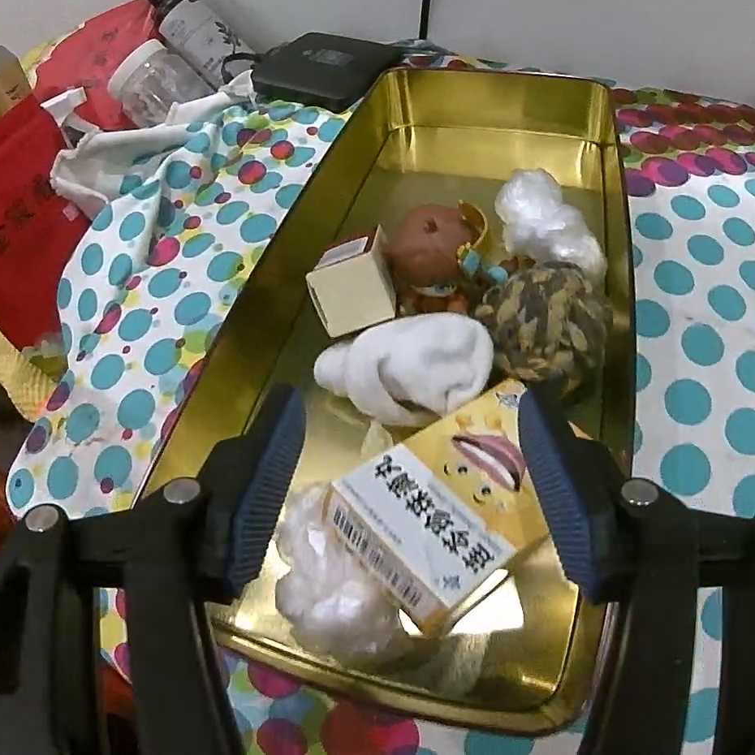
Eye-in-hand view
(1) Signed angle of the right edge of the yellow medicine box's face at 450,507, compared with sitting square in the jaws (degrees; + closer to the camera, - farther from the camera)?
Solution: -9
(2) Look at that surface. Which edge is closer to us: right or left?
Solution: the left edge
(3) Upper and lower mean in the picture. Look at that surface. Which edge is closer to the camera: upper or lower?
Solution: the lower edge
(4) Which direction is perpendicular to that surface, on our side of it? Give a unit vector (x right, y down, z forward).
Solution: x=0.13, y=-0.69, z=-0.71
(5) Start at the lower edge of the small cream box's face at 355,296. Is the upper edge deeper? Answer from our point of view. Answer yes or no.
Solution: no
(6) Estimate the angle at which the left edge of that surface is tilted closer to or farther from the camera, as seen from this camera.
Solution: farther from the camera by 8 degrees
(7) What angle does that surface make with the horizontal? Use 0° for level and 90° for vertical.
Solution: 56 degrees
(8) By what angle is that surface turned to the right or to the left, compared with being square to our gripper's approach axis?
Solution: to the left by 2 degrees
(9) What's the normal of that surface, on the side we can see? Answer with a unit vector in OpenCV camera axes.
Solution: x=-0.09, y=0.44, z=-0.89
